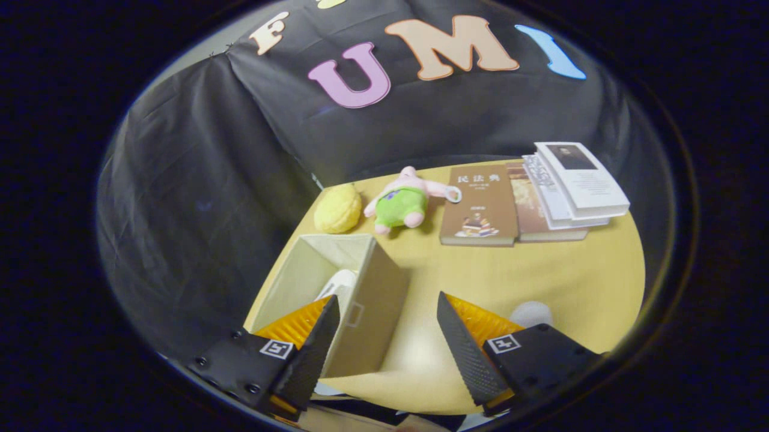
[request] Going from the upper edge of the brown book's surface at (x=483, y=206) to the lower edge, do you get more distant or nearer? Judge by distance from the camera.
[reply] Nearer.
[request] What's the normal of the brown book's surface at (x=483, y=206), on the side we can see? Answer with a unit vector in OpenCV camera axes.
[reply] [-0.42, -0.64, -0.64]
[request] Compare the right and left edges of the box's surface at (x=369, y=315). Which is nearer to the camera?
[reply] Left.
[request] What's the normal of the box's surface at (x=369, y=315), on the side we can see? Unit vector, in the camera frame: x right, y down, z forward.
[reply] [0.86, -0.07, -0.50]
